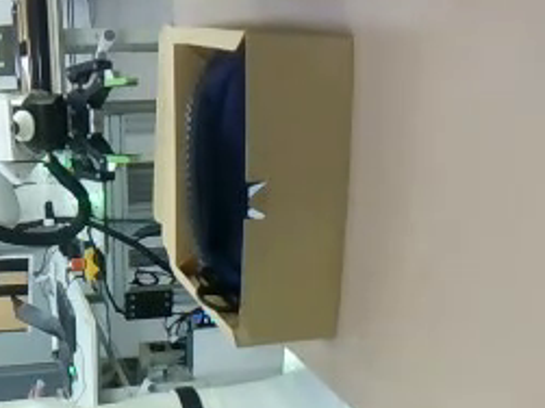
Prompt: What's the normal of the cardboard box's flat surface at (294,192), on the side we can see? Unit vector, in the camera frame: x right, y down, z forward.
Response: [0.38, 0.24, -0.89]

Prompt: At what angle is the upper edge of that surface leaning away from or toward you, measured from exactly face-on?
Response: toward by 14 deg

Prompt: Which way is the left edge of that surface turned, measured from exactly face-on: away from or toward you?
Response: toward

